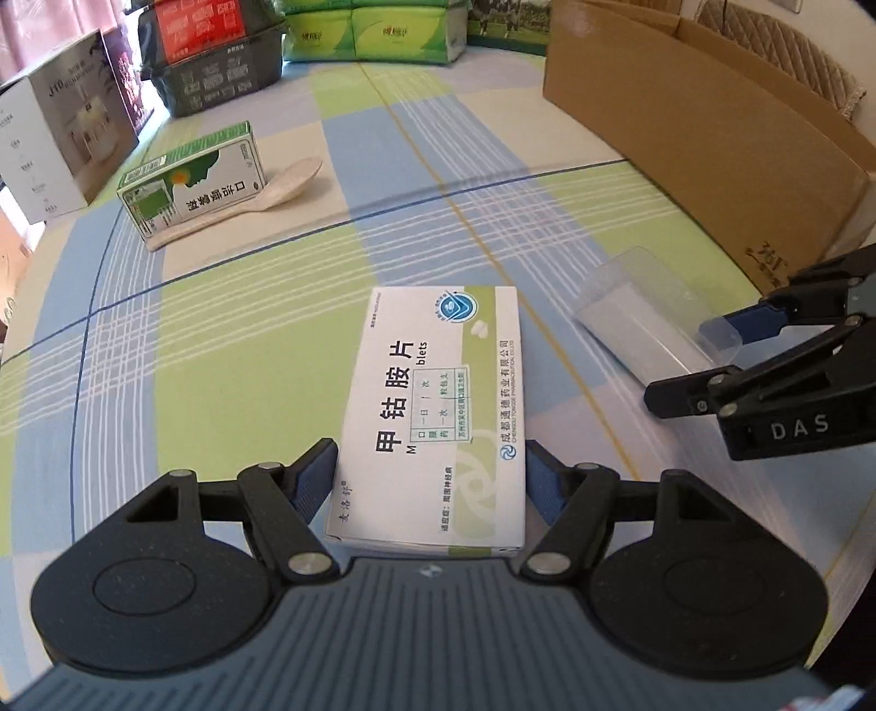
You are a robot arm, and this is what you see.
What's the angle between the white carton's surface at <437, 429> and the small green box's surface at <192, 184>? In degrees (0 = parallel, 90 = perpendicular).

88°.

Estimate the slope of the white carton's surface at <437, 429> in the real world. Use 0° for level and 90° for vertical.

5°.

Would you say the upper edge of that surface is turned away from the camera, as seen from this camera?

Yes.

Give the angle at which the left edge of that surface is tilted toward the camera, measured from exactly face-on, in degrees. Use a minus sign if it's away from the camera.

-4

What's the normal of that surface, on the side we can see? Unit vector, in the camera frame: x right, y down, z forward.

(-0.06, -0.57, -0.82)

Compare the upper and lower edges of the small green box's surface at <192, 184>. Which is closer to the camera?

The upper edge.

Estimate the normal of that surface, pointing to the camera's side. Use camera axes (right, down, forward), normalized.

(0.40, 0.76, -0.52)

